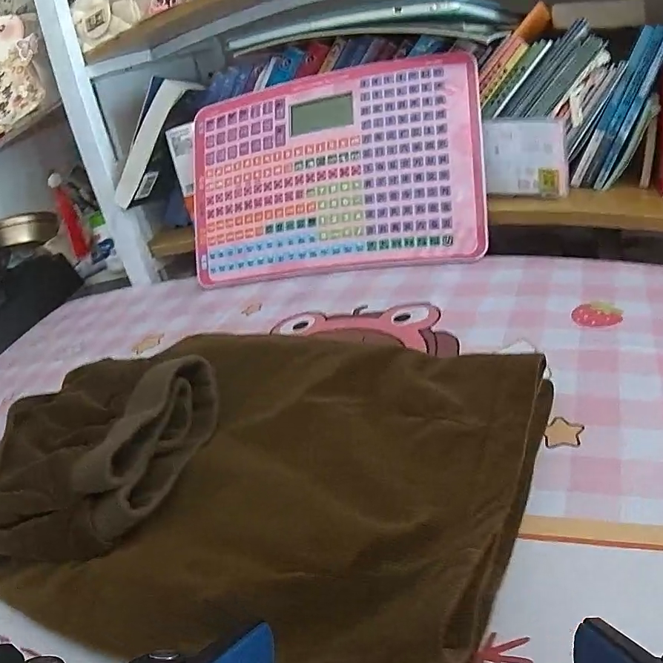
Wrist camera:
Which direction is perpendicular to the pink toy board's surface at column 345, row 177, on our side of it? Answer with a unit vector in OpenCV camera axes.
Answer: [-0.41, 0.06, -0.91]
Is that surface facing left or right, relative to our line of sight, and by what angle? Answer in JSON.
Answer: {"direction": "left", "degrees": 23}
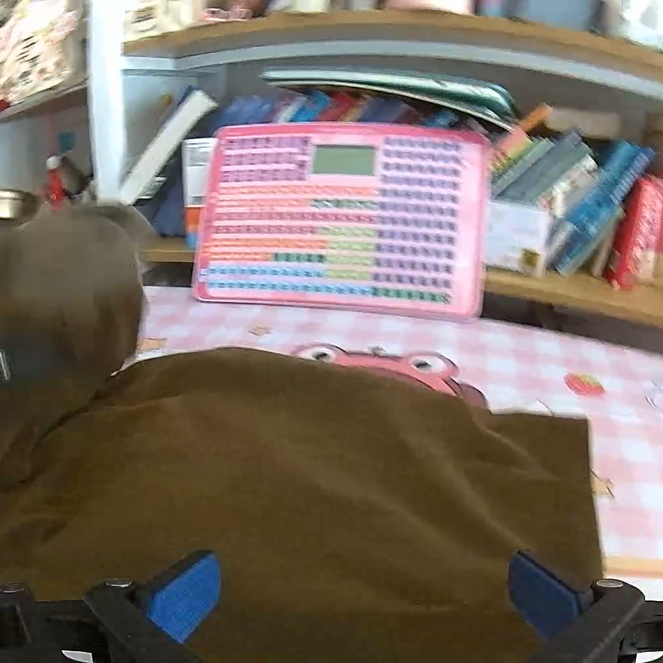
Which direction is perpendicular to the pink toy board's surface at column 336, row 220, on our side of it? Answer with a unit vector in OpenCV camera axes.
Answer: [-0.17, -0.05, -0.98]
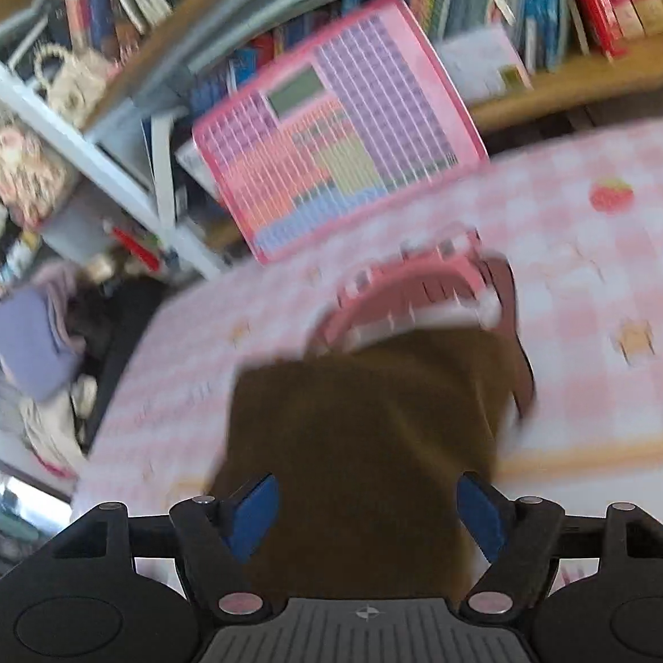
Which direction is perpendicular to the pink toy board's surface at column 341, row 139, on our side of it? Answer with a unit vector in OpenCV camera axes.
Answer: [-0.42, 0.44, -0.79]
